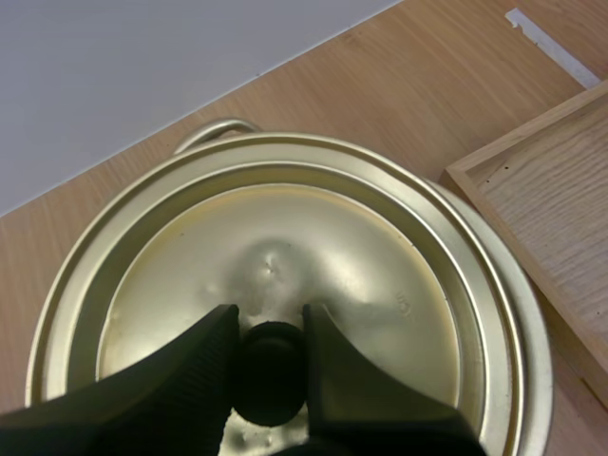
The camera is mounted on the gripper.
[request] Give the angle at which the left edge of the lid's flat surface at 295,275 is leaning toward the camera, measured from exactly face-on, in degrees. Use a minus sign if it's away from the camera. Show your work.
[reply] Normal (right, down, forward): [-0.05, -0.17, -0.98]
Result: -4
